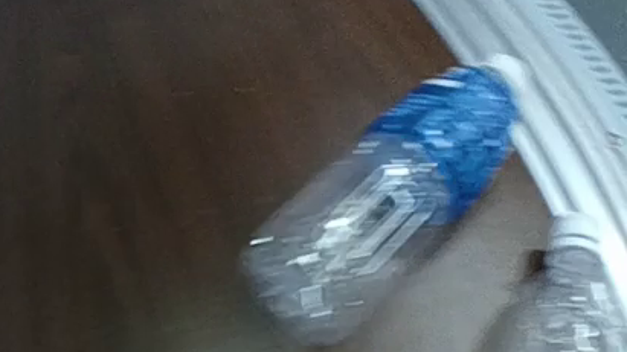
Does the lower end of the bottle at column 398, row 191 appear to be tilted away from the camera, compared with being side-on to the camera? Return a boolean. False
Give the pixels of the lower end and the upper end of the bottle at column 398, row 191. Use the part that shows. column 276, row 318 and column 515, row 58
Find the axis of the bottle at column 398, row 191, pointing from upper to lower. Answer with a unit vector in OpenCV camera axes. [-0.66, 0.66, -0.36]
